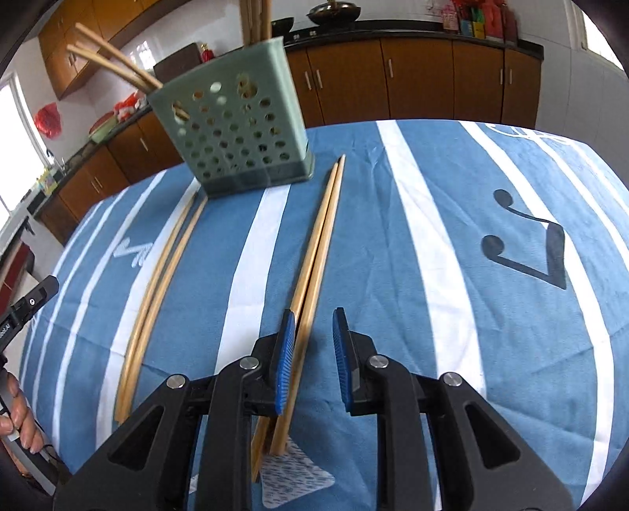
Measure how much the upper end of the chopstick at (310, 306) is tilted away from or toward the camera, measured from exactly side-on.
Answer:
Away by 36 degrees.
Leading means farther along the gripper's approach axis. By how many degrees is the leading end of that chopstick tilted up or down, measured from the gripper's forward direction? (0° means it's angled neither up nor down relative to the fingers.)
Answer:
Up by 40 degrees.
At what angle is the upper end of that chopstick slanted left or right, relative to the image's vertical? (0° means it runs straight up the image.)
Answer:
Right by 12 degrees.
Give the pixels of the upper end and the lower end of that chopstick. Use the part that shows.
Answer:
(343, 154) and (276, 456)
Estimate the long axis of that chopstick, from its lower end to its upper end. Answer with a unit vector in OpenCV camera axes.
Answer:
(0.19, -0.80, 0.57)
